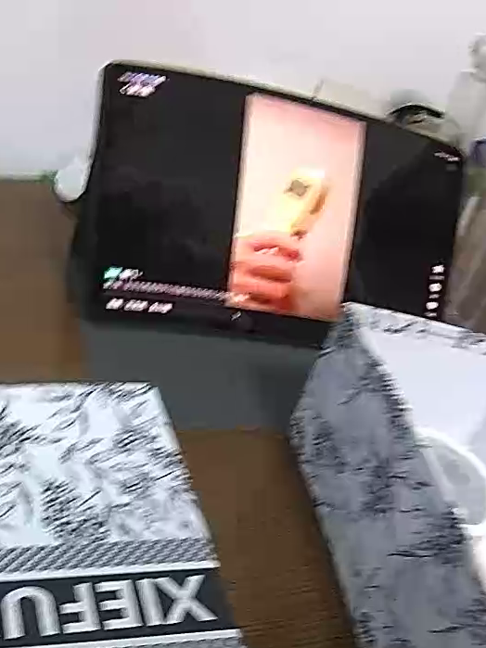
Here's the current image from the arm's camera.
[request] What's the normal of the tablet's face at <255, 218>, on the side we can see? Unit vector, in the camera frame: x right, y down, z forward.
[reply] x=0.34, y=0.22, z=-0.92
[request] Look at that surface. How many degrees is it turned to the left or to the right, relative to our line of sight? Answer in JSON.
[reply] {"direction": "right", "degrees": 21}
